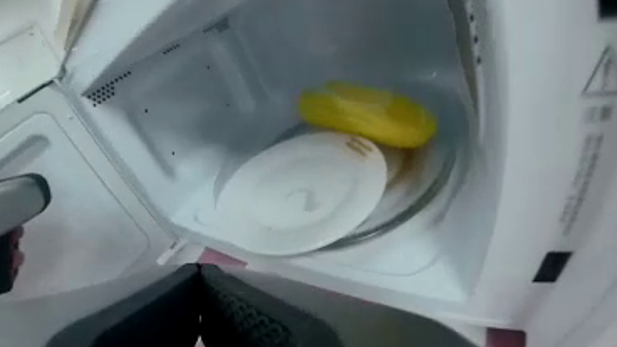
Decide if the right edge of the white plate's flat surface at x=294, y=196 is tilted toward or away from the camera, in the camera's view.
toward the camera
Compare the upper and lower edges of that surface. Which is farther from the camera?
the upper edge
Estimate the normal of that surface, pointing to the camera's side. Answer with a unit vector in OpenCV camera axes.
(-0.32, -0.69, -0.65)
